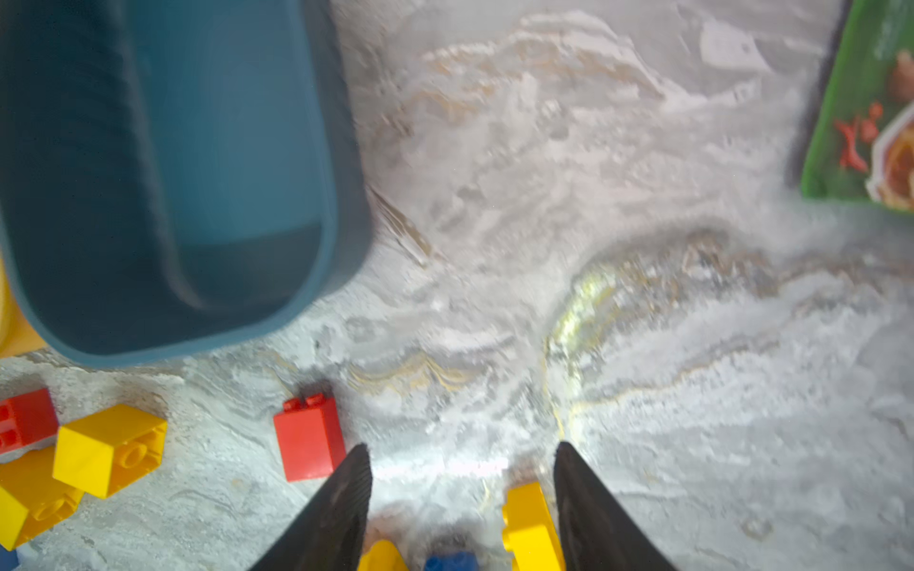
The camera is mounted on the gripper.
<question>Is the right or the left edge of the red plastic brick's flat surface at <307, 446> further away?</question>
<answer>the left edge</answer>
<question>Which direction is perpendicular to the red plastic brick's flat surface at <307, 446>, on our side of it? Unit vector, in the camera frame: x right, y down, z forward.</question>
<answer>[-0.14, 0.07, -0.99]</answer>
